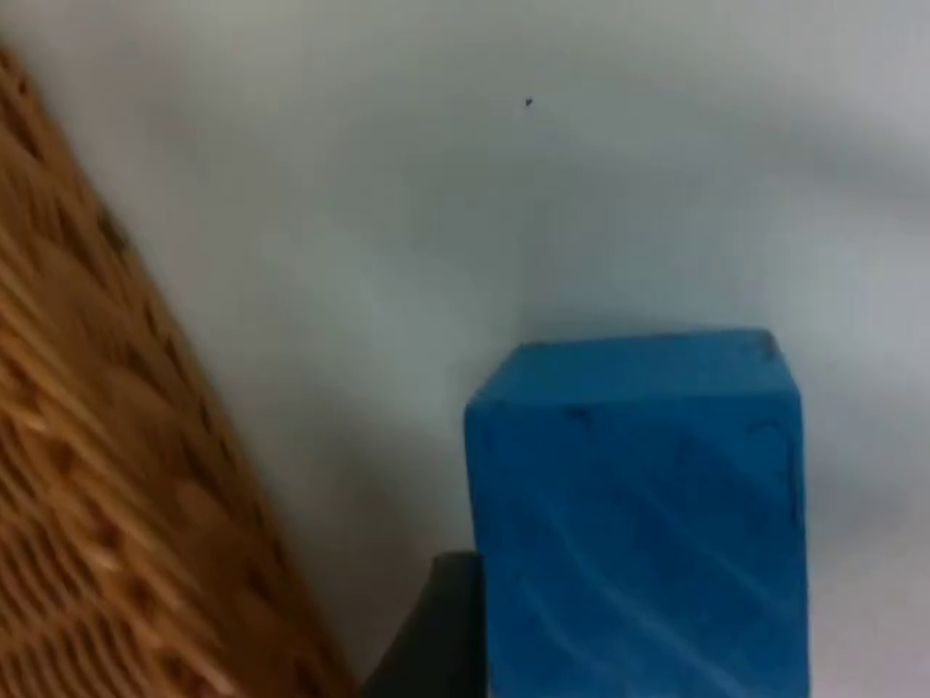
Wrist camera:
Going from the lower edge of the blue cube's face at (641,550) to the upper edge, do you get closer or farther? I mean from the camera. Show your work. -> Normal (right, down, forward): [-0.23, 0.17, -0.96]
Result: closer
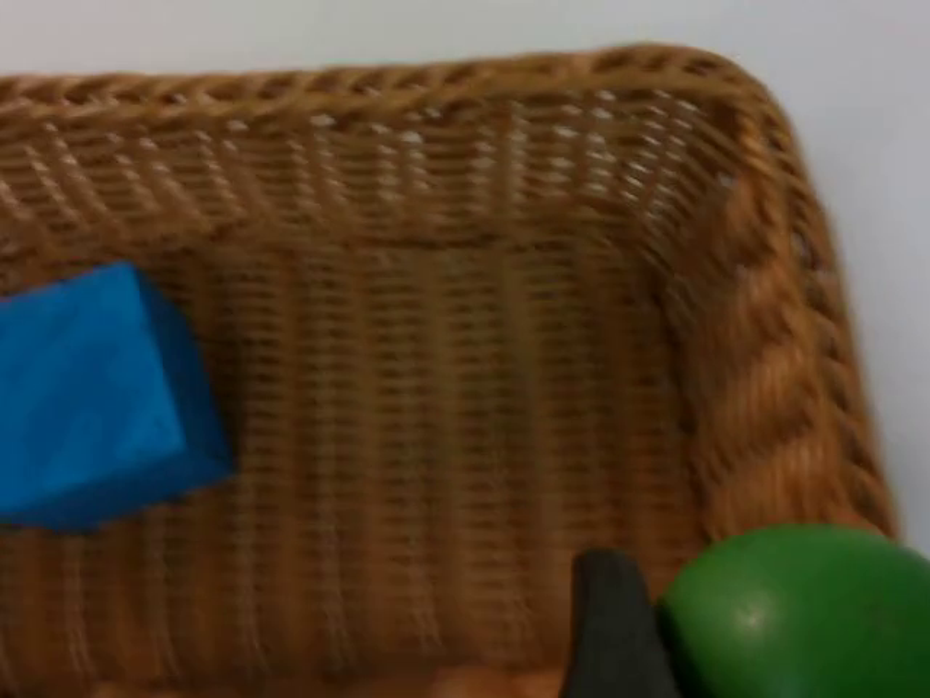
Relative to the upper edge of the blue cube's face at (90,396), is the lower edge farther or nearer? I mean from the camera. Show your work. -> Normal (right, down, forward): [0.04, -0.26, -0.97]
Result: nearer
